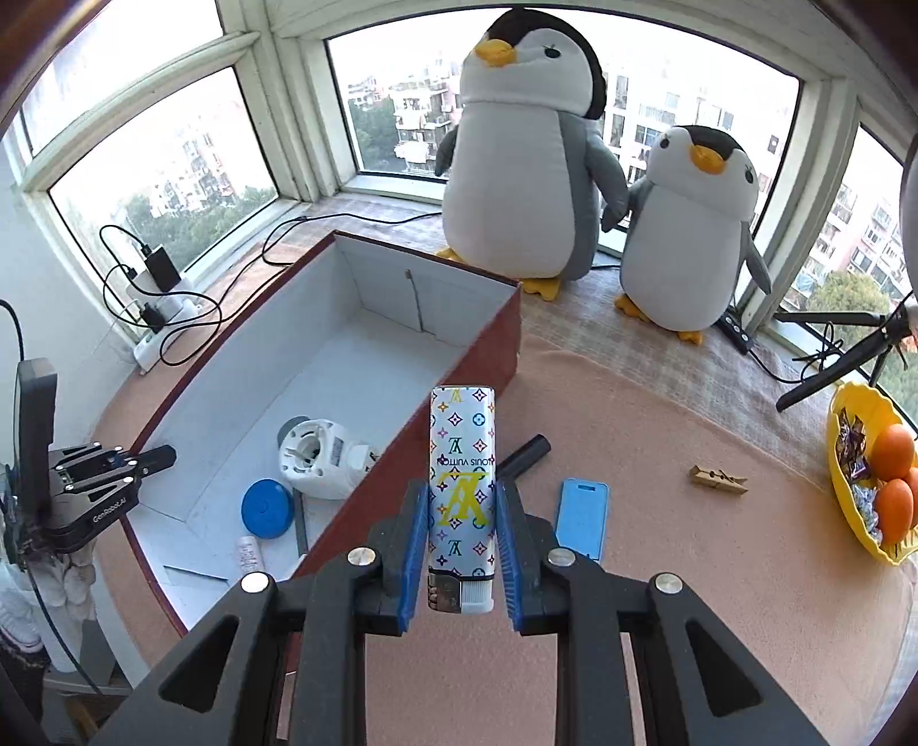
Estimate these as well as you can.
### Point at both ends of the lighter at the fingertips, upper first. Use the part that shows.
(460, 386) and (461, 613)

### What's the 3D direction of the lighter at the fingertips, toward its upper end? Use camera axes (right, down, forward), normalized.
x=0.00, y=-0.92, z=0.40

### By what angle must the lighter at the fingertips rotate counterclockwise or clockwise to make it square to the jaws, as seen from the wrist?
0°

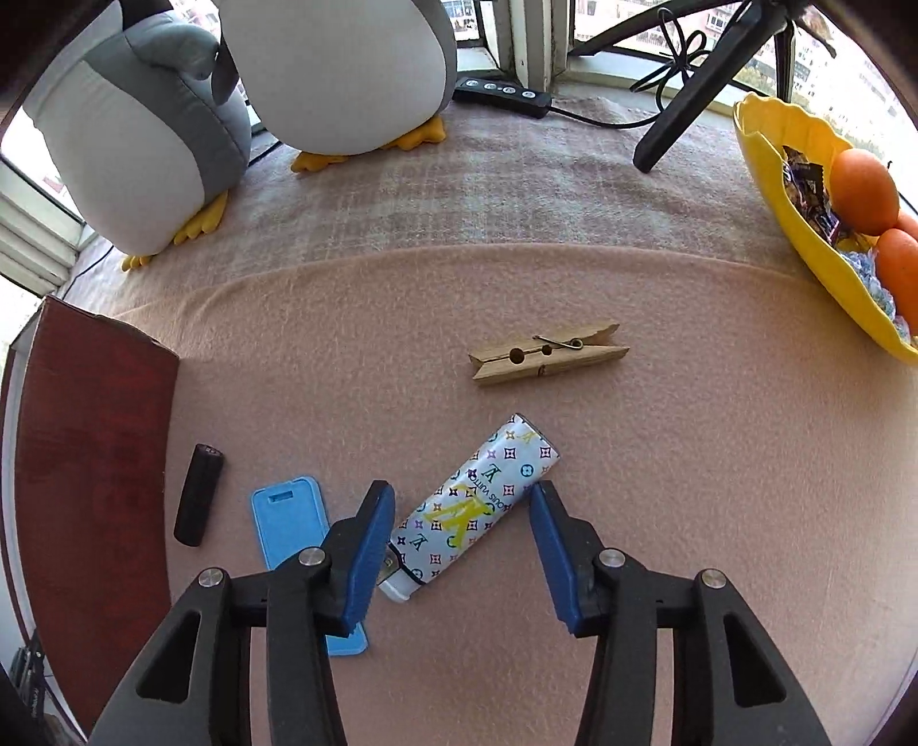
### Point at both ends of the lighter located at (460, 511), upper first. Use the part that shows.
(537, 428) and (379, 588)

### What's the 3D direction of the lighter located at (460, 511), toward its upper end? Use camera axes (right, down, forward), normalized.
x=0.68, y=-0.72, z=0.11

